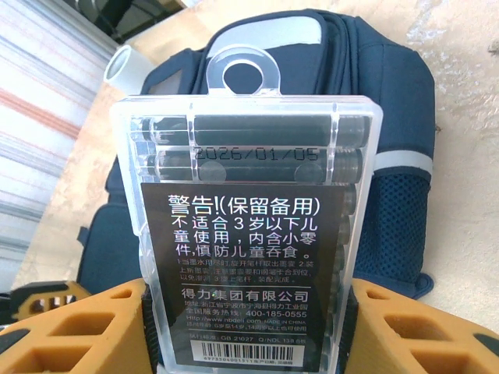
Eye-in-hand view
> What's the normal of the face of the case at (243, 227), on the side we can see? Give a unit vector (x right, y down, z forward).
[-0.07, 0.38, -0.92]
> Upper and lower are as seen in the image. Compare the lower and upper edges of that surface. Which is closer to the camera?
upper
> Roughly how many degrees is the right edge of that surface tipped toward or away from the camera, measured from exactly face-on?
6° toward
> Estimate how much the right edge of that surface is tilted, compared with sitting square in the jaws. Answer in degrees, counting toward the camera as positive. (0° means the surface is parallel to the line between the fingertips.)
4
